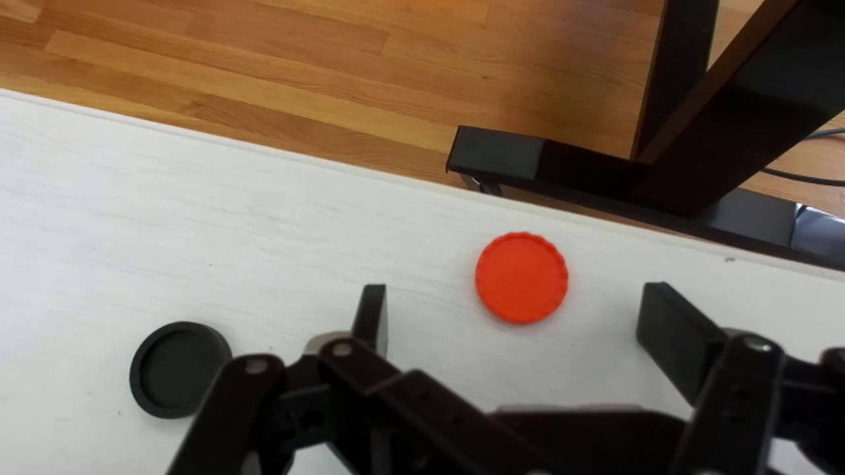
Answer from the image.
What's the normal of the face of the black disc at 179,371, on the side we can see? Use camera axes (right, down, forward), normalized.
(-0.05, -0.30, -0.95)

